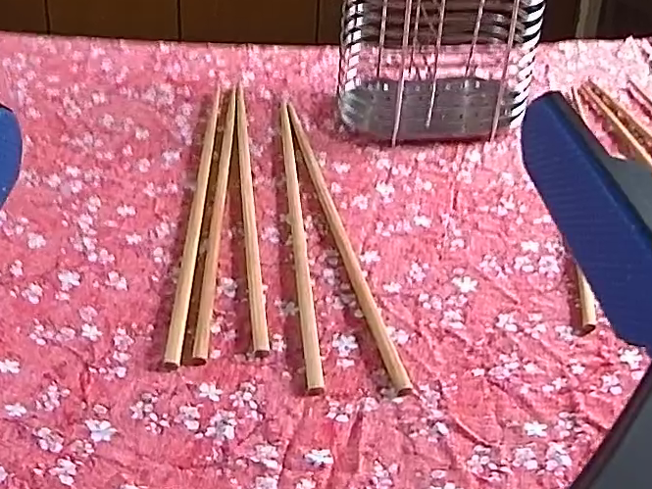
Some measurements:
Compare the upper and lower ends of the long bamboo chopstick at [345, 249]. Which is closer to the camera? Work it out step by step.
Ends: upper [287, 101]; lower [405, 394]
Axis, lower to upper (right, down, forward): (-0.24, -0.68, 0.70)
Result: Lower
